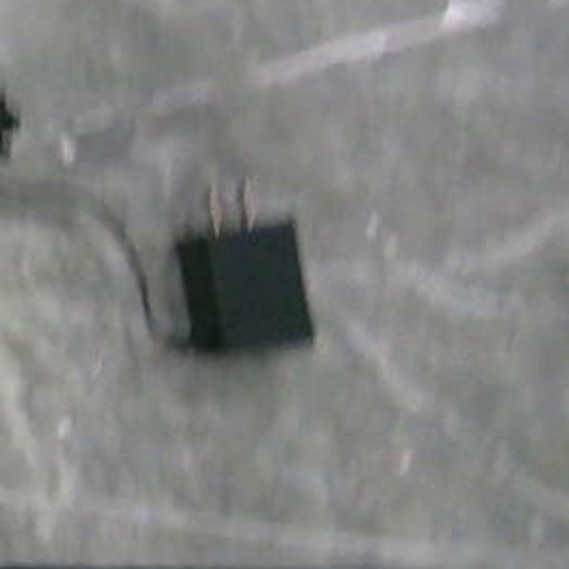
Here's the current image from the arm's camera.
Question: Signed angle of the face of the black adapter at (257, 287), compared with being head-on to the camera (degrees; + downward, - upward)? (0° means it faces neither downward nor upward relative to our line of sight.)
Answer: -5

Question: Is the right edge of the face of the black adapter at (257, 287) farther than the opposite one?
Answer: yep

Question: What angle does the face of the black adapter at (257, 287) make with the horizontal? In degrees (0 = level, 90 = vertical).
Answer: 2°

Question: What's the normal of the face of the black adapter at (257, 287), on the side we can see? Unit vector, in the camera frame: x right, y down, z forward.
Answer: (0.46, -0.09, -0.88)

